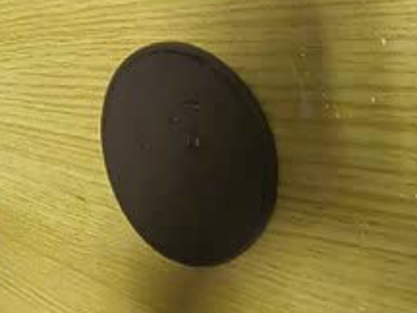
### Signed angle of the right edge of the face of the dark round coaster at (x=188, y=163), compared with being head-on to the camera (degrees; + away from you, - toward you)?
-40

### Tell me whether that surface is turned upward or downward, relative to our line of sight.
down

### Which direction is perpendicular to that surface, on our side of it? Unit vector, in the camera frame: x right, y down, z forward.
(-0.60, 0.23, -0.76)

